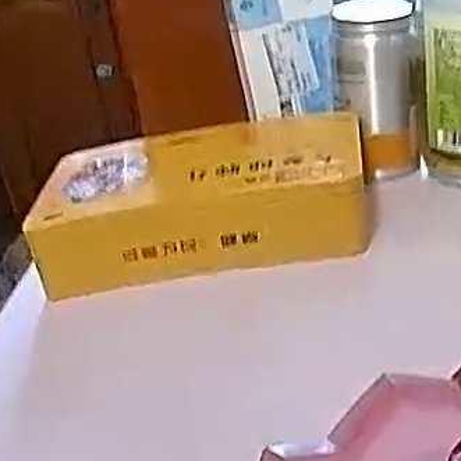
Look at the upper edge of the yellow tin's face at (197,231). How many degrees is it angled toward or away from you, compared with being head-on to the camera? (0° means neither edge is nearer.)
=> 21° toward.
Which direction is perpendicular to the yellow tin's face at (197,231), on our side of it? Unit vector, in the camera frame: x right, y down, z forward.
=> (-0.10, 0.35, -0.93)
